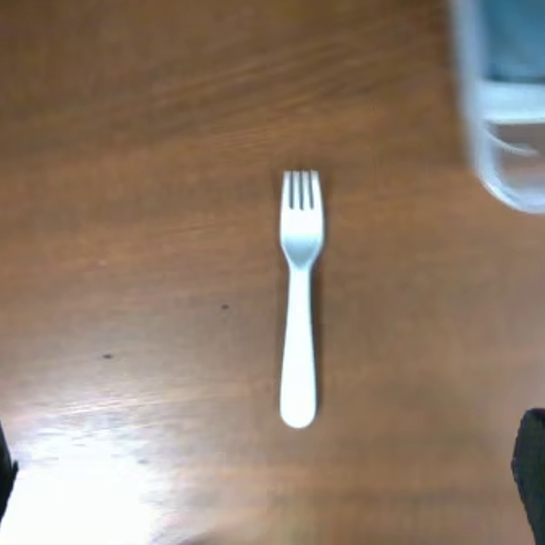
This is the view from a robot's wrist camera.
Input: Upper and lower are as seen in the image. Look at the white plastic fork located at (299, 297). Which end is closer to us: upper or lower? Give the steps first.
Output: Ends: upper (303, 171); lower (296, 427)
Axis, lower to upper (right, down, forward): x=0.02, y=-0.98, z=-0.20
Result: upper
